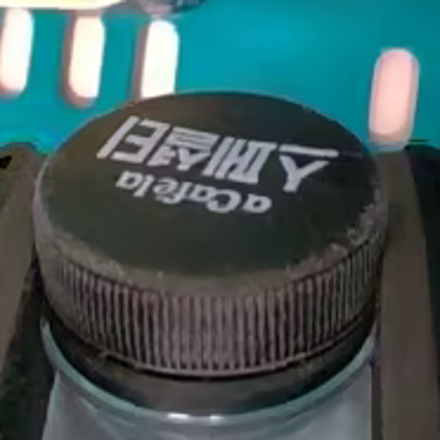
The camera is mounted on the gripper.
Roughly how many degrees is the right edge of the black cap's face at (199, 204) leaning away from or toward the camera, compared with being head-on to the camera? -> Toward by 5°
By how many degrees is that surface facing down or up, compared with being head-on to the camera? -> Up by 52°
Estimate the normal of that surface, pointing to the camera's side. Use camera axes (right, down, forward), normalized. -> [-0.04, -0.77, -0.63]
